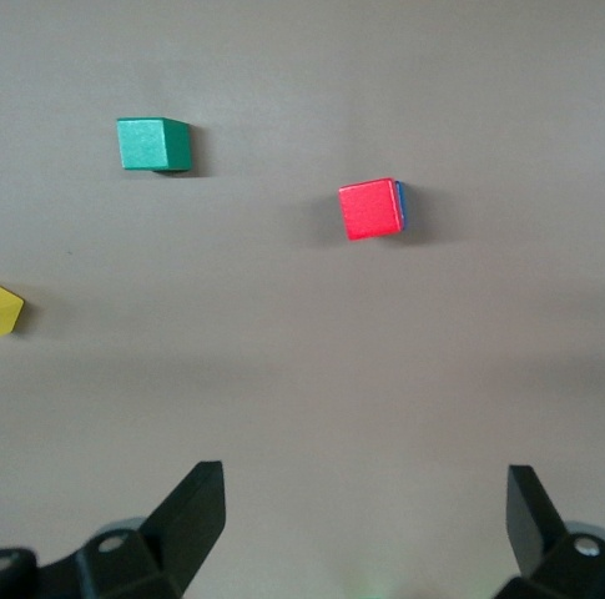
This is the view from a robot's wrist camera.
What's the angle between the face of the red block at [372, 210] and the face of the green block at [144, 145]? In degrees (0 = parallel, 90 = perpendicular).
4°
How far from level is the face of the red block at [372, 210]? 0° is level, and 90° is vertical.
3°
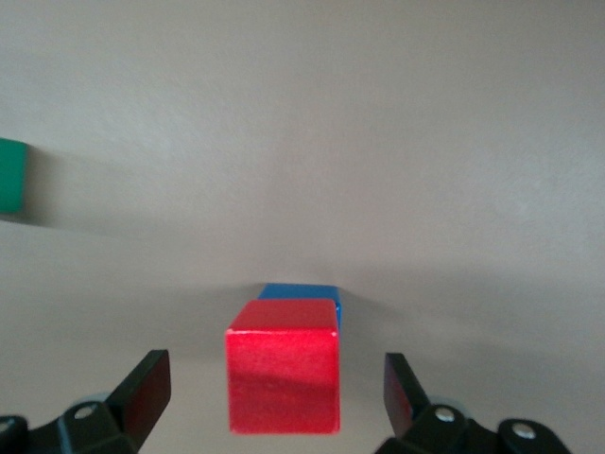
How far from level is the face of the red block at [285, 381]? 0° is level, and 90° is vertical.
2°
